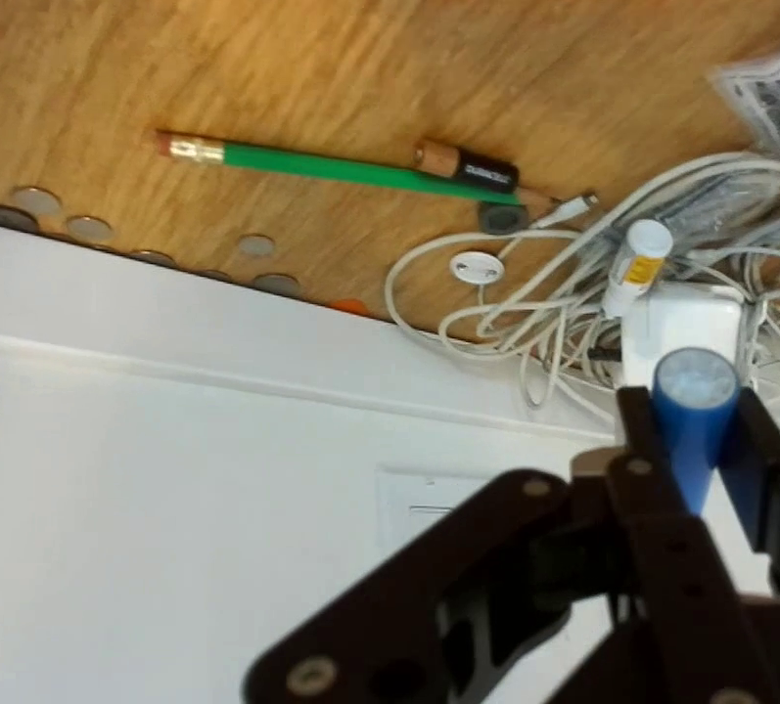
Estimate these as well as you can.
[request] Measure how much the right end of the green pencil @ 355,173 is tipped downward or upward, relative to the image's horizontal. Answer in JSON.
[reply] {"direction": "down", "degrees": 9}
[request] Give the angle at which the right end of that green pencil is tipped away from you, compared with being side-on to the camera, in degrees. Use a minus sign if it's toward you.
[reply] 8
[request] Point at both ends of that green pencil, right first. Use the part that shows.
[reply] 527,200 and 156,141
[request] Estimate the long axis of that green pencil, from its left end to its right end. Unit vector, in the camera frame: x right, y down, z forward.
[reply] [0.98, 0.06, 0.20]
